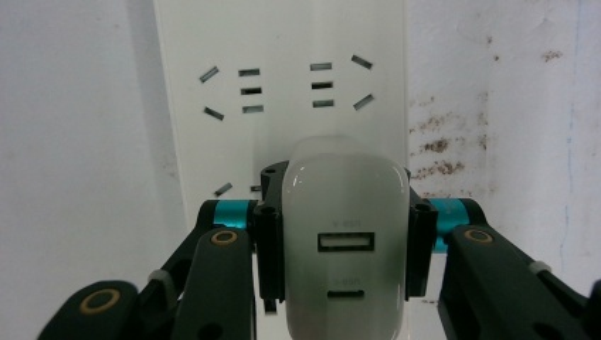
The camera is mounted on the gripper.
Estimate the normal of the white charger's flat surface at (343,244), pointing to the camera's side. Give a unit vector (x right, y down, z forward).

[-0.02, 0.21, -0.98]

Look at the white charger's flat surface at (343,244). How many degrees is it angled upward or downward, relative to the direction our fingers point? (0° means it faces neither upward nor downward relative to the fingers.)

6° up

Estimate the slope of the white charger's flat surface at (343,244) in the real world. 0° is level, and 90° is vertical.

2°

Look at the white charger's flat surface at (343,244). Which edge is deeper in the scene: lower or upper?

lower

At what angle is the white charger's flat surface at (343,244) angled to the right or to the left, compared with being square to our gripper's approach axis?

1° left

